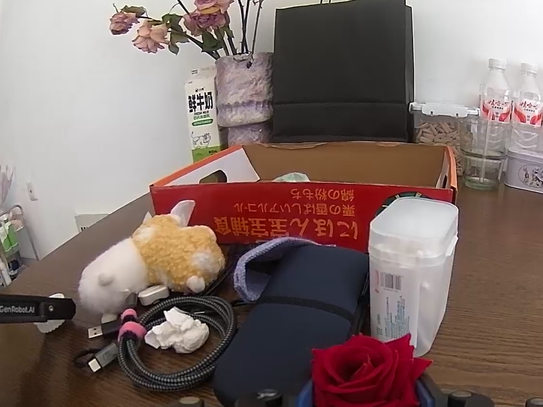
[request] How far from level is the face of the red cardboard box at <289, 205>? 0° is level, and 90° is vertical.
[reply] 87°
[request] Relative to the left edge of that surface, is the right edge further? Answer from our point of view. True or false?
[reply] false
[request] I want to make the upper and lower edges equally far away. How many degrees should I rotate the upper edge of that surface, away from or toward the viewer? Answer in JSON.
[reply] {"turn": "away", "degrees": 25}
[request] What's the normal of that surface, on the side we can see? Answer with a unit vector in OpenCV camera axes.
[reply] (-0.39, 0.39, -0.83)
